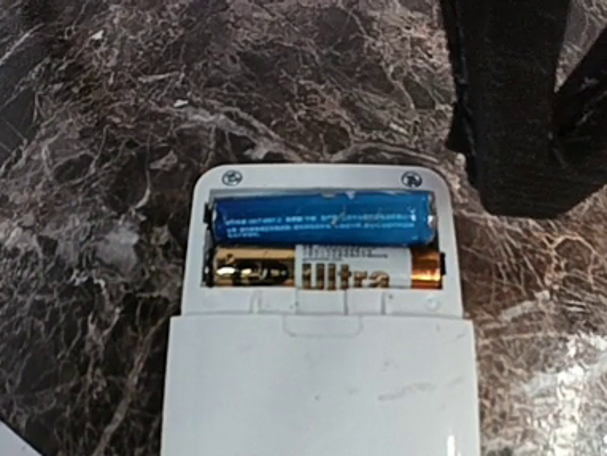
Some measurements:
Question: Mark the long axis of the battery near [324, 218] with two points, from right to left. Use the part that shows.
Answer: [436, 219] and [211, 222]

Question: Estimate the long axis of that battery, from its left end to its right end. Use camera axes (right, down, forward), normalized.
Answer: x=1.00, y=-0.02, z=-0.09

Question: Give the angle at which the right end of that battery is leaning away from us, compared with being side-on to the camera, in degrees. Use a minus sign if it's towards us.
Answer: -3

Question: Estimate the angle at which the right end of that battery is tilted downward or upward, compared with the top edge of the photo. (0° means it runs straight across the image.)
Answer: upward by 1 degree

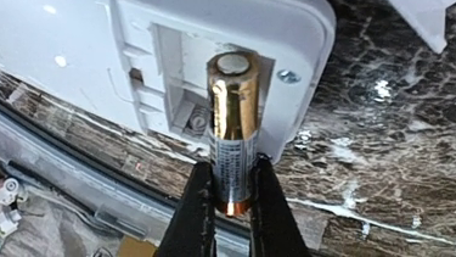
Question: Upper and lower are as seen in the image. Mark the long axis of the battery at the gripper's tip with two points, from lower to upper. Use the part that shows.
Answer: [230, 216] and [237, 52]

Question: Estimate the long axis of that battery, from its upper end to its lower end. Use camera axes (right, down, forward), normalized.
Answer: x=-0.02, y=0.73, z=0.68

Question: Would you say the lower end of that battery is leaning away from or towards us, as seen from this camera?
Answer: away from us

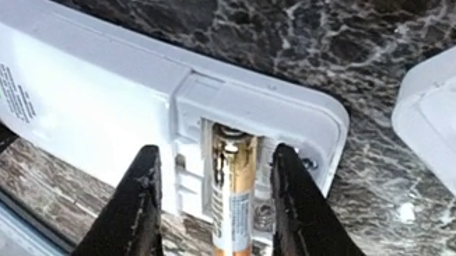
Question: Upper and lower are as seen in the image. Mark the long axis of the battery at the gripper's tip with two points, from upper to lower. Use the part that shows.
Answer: [235, 125] and [232, 255]

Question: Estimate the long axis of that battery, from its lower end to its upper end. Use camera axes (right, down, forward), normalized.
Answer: x=0.01, y=-0.83, z=-0.56

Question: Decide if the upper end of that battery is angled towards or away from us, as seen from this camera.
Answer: towards us

